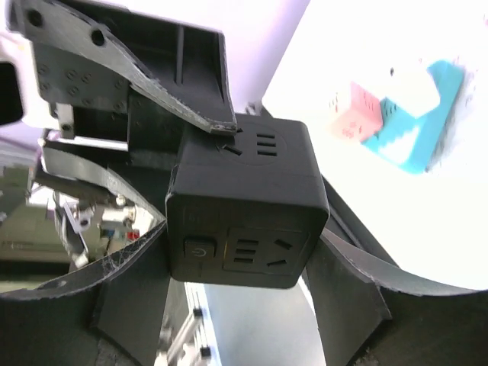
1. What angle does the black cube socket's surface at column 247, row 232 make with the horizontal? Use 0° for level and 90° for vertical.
76 degrees
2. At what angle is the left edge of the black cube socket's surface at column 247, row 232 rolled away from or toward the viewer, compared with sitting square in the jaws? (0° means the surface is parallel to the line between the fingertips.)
1 degree away from the viewer
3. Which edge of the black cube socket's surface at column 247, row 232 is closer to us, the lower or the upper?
The upper edge
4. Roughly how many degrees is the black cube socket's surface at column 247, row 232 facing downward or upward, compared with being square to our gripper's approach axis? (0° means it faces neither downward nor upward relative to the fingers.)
7 degrees upward
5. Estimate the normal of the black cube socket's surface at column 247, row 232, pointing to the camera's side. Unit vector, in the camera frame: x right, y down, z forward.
(-0.01, 0.67, -0.74)
